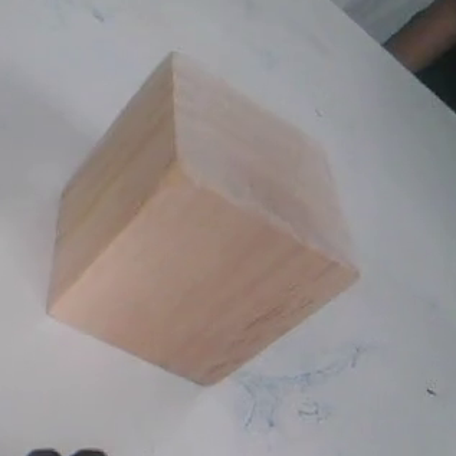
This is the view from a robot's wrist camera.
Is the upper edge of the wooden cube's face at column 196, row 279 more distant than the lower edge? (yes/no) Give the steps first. Normal (right, down, forward): [0.07, 0.63, -0.78]
Result: no
